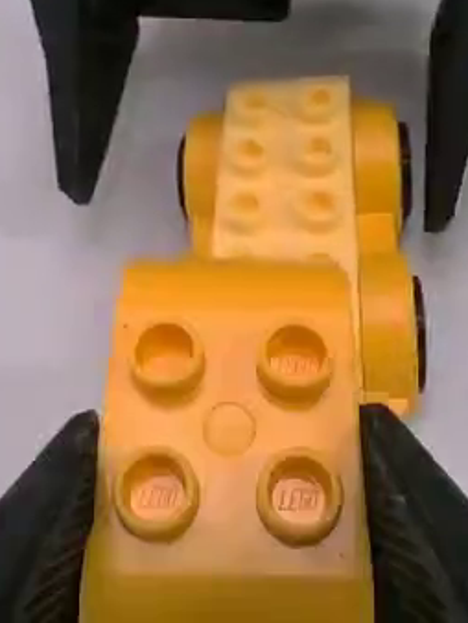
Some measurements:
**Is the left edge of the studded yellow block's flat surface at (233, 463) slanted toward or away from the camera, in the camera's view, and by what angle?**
away by 2 degrees

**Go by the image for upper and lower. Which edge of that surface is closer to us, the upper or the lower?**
lower

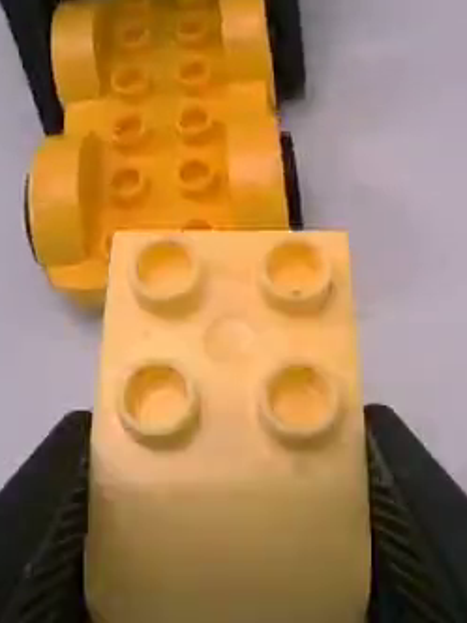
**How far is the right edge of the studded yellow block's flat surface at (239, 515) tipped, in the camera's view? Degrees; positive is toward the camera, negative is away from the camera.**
1

